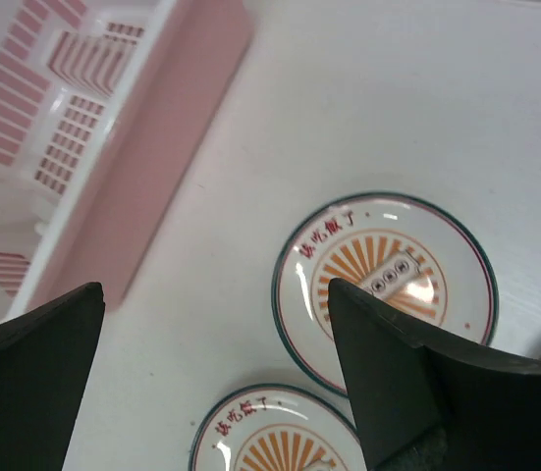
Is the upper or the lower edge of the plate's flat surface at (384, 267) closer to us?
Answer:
Lower.
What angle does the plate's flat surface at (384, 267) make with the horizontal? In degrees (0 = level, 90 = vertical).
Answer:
0 deg.
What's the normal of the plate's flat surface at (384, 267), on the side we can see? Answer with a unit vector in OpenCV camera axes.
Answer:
(-0.35, -0.22, -0.91)
